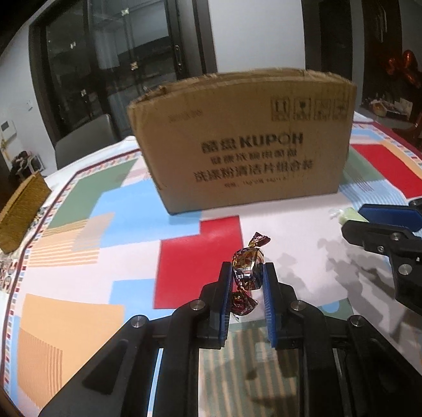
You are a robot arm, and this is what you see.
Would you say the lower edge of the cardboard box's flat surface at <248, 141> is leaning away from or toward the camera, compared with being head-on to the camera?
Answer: Away.
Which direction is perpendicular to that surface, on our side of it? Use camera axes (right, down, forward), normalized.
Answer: [-0.03, 0.70, -0.71]
